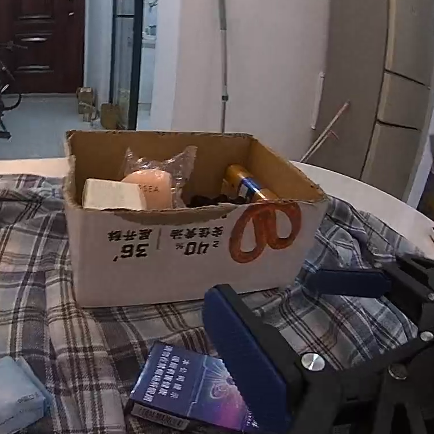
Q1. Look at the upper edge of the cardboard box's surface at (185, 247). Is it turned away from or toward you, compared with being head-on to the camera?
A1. toward

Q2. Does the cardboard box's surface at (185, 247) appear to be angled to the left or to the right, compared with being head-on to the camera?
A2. right

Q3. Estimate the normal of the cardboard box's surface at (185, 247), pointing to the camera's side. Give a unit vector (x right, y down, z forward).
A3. [0.39, 0.54, -0.75]

